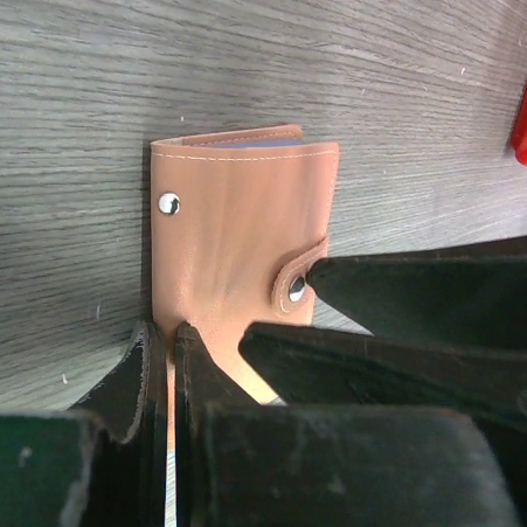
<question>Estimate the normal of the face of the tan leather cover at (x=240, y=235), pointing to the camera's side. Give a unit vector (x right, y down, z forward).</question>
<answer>x=0.68, y=0.29, z=-0.67</answer>
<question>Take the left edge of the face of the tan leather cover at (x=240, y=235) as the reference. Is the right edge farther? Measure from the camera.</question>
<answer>yes</answer>
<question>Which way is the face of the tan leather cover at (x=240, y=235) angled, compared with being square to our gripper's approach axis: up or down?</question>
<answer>up</answer>
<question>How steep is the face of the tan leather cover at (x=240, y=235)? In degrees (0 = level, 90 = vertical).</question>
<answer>8°</answer>
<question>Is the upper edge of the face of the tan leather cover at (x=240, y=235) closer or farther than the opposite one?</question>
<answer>closer</answer>
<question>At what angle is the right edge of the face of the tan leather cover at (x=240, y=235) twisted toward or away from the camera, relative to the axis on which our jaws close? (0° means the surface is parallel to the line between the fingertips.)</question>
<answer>33° away</answer>
